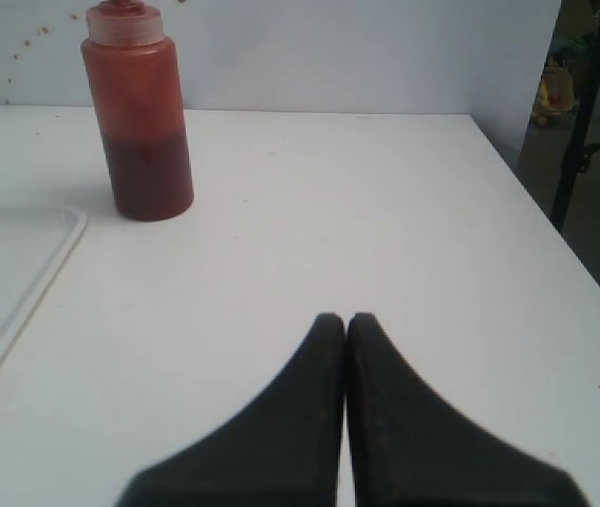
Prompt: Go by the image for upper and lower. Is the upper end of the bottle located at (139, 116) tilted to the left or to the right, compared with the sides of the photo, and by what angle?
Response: to the left by 9 degrees

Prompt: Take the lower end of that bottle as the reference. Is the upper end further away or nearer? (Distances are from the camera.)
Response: nearer

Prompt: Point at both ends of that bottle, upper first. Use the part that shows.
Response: (121, 0) and (155, 220)

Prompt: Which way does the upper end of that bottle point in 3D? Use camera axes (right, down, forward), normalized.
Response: (0.02, -0.82, -0.57)

